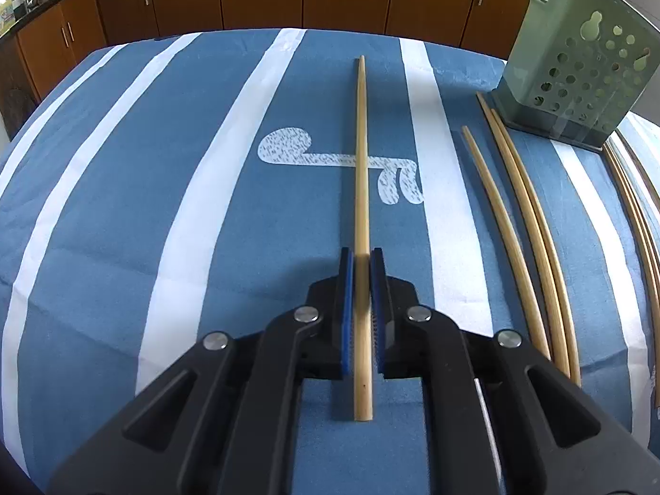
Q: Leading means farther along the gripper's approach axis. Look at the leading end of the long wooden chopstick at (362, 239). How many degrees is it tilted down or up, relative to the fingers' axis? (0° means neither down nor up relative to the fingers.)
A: Up by 36 degrees.
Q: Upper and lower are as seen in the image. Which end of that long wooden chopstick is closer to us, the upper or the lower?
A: The lower end.
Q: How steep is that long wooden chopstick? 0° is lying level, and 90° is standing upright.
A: 0 degrees.
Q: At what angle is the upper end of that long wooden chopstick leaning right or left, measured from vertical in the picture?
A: 0 degrees.
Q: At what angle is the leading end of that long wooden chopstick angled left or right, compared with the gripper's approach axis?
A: 0 degrees.
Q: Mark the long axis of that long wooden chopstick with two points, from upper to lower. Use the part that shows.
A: (361, 55) and (363, 421)
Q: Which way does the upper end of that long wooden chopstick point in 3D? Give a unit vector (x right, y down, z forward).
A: x=0.05, y=-0.89, z=0.46
